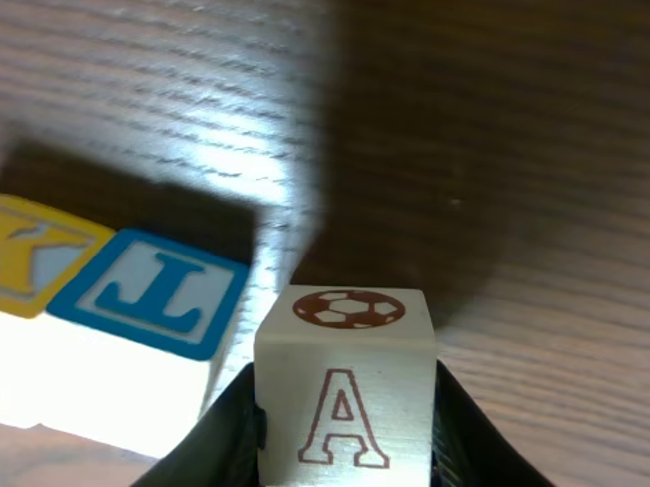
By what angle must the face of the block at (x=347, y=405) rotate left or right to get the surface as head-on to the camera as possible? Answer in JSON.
{"turn": "right", "degrees": 1}

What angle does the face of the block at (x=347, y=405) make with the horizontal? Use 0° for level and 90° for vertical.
23 deg

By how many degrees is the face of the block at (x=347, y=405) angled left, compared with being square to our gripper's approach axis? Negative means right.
2

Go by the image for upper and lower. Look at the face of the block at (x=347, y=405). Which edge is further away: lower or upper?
lower

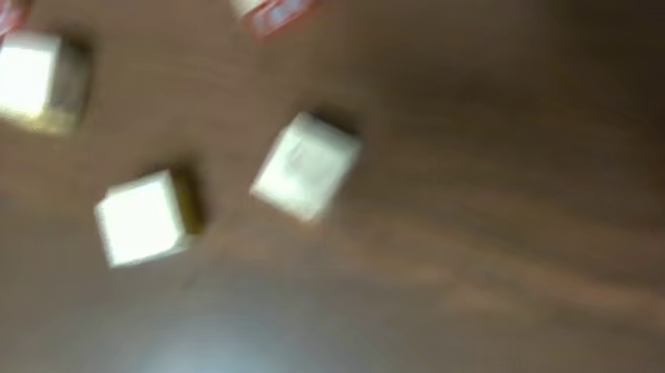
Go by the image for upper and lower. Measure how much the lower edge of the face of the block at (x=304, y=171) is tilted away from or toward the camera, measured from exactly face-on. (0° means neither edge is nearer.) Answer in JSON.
{"direction": "toward", "degrees": 10}

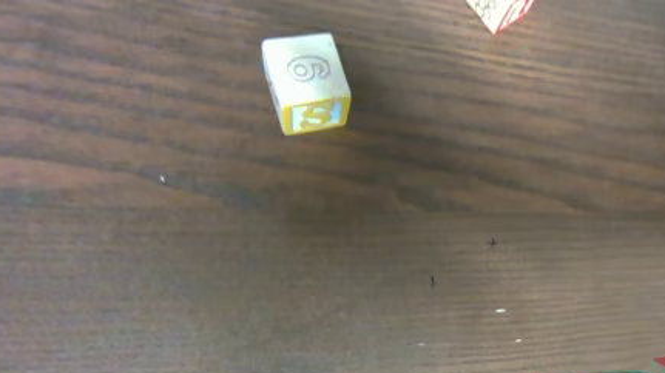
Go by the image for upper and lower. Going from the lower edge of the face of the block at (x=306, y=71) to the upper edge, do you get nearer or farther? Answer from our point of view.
farther

